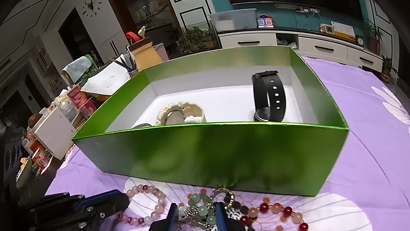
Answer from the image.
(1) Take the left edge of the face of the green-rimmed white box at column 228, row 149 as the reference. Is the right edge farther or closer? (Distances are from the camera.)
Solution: closer
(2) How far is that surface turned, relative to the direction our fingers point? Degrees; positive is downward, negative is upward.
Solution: 42
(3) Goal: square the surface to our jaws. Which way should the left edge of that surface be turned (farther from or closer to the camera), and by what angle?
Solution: turn it 17° closer to the camera
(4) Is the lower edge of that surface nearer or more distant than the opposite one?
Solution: more distant
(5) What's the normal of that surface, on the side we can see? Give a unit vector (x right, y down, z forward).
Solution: x=-0.26, y=0.59, z=-0.76
